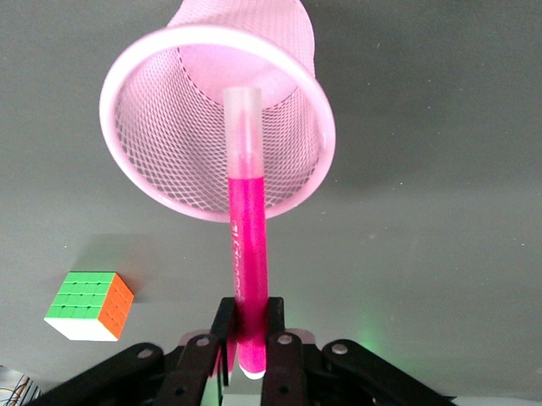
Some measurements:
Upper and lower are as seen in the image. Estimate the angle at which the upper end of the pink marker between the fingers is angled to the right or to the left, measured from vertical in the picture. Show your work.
Ends: upper (242, 87); lower (255, 378)
Result: Left by 3°
